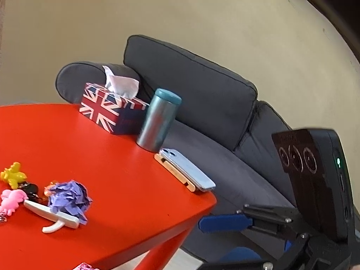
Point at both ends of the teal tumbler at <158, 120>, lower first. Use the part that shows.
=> <146, 150> and <170, 91>
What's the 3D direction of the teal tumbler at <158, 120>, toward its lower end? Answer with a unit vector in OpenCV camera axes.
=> [-0.43, 0.87, 0.24]
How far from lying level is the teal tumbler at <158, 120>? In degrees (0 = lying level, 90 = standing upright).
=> 88 deg.
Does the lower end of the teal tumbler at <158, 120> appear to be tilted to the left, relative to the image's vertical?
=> Yes.
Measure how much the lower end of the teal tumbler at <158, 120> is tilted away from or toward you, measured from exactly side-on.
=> 13 deg away.
